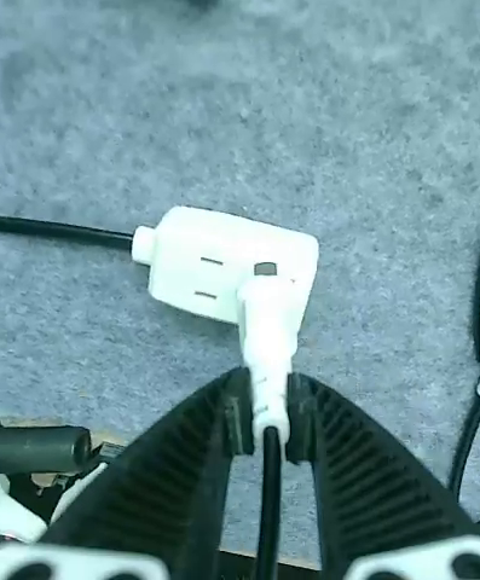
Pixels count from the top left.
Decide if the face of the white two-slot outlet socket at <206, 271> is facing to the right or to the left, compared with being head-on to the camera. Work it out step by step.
Normal (right, down, forward): (-0.15, 0.43, -0.89)
Result: left
